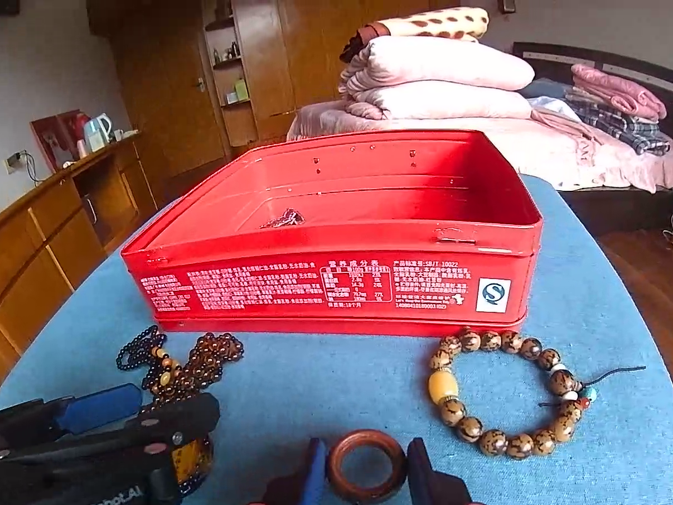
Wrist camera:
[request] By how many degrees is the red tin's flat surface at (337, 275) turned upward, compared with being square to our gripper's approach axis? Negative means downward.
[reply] -35
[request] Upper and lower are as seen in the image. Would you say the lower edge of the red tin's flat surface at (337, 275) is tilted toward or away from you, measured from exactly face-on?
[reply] Away from me
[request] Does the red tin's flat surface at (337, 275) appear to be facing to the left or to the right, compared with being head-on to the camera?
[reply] To the left
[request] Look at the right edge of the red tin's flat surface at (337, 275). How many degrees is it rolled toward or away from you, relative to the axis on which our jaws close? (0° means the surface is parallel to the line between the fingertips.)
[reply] 9 degrees toward me
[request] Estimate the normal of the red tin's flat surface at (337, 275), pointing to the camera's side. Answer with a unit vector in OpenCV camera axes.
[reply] x=-0.23, y=0.51, z=-0.83
